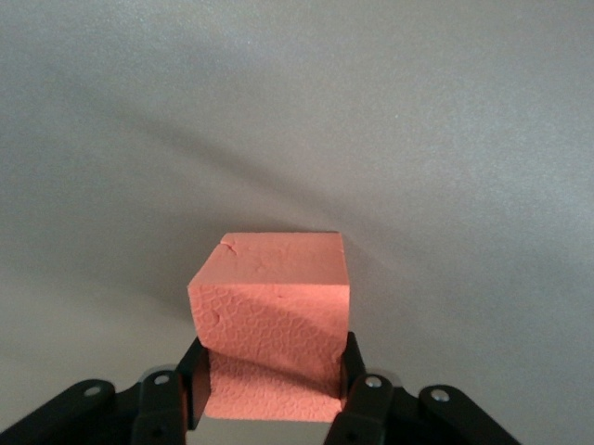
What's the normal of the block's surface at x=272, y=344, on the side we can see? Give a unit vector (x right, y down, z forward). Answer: x=-0.04, y=0.31, z=-0.95
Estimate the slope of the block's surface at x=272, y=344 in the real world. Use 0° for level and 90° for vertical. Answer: 3°
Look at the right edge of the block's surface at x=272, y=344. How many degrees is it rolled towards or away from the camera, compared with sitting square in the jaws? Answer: 2° towards
